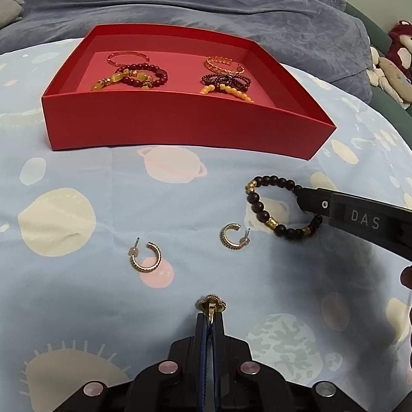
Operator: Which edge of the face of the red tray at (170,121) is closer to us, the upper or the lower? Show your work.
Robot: Normal (right, down, forward): (0.19, 0.82, -0.54)
Result: the upper edge
